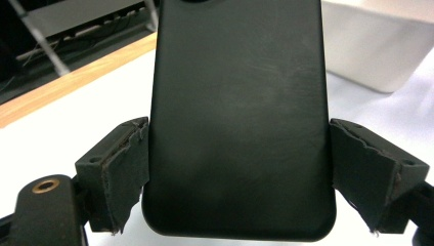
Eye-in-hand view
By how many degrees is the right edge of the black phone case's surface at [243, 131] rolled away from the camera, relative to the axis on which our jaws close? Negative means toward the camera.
-3
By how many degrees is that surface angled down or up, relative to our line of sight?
8° up
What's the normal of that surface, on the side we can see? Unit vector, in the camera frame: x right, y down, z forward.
[-0.05, -0.17, -0.98]
